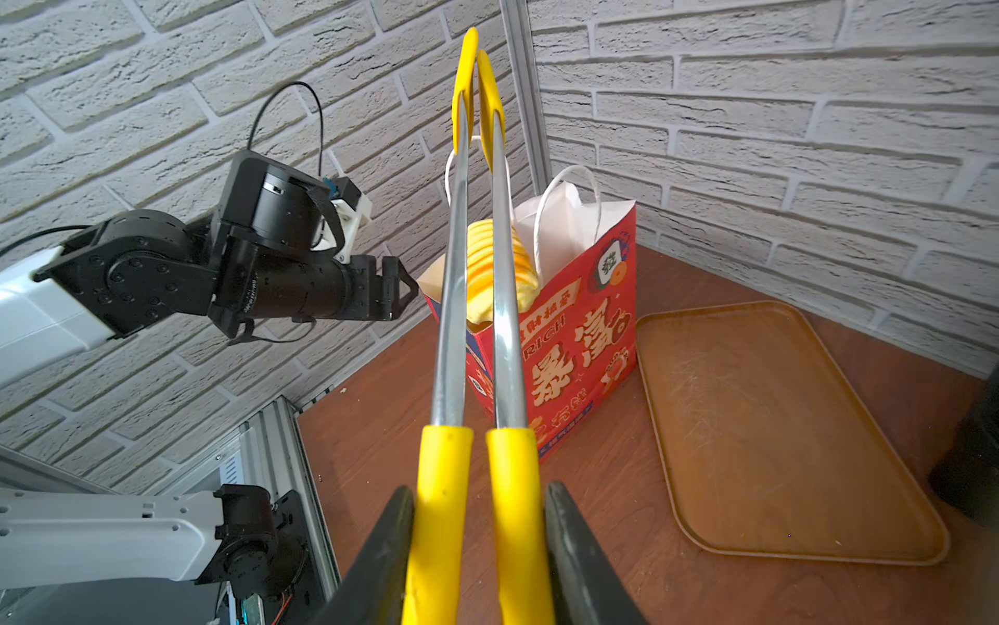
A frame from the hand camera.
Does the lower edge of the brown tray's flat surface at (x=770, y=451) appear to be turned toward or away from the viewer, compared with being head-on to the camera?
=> toward the viewer
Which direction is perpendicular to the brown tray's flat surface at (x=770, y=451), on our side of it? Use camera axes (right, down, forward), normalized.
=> x=-0.24, y=-0.69, z=-0.69
